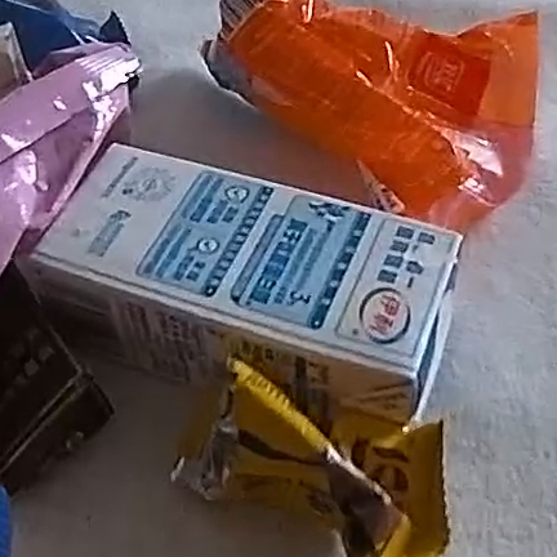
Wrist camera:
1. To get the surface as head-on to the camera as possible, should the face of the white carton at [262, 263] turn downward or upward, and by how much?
Turn it down by 40 degrees.
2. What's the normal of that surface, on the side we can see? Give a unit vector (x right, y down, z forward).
[-0.04, -0.63, -0.78]
